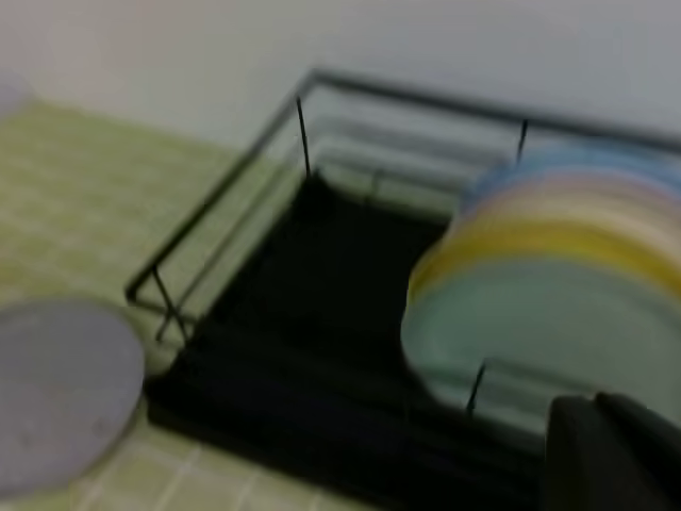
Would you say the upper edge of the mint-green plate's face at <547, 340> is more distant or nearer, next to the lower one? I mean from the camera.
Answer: Nearer.
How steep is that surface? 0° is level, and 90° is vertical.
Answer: 72°.
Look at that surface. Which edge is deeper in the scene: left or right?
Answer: Left.
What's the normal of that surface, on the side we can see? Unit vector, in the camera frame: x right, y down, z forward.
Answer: [-0.46, 0.43, -0.77]
